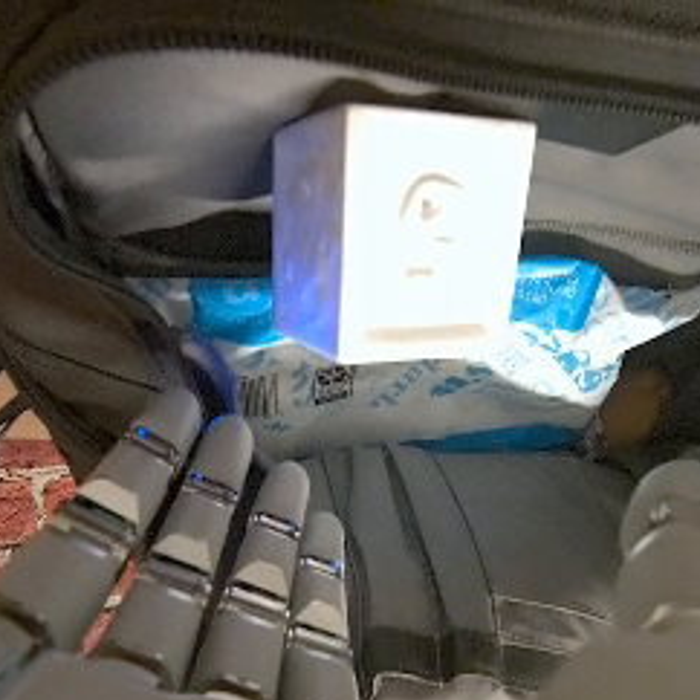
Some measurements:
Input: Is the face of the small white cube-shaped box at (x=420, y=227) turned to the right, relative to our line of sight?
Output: yep
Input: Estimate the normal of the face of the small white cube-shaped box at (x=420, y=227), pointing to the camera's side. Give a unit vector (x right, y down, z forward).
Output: (0.43, 0.15, -0.89)
